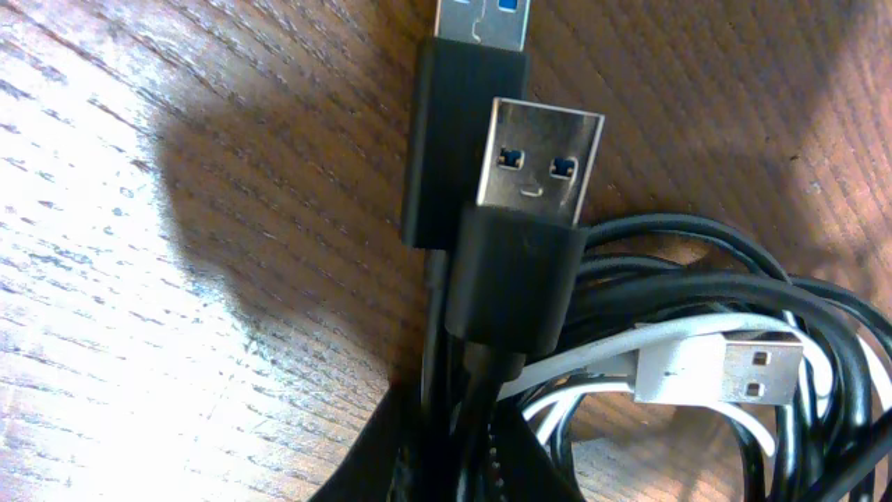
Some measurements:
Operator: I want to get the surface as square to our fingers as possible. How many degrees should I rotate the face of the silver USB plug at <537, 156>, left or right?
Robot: 0°
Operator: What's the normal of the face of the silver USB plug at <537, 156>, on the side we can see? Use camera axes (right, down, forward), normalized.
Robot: x=-0.01, y=0.24, z=-0.97
